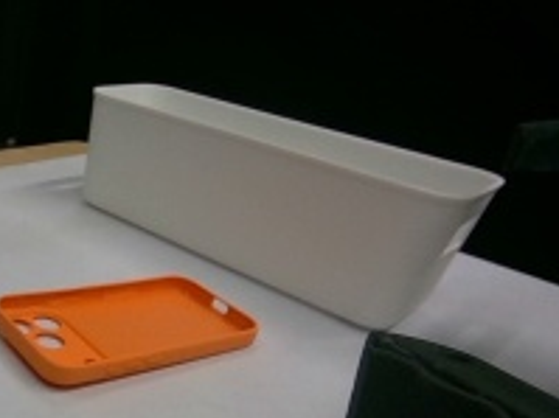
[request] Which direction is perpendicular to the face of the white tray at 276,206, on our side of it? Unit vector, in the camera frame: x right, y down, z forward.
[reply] [-0.43, 0.19, -0.88]
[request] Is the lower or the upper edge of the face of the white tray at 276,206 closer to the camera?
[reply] the upper edge
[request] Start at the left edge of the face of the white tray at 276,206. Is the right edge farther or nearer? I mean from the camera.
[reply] nearer
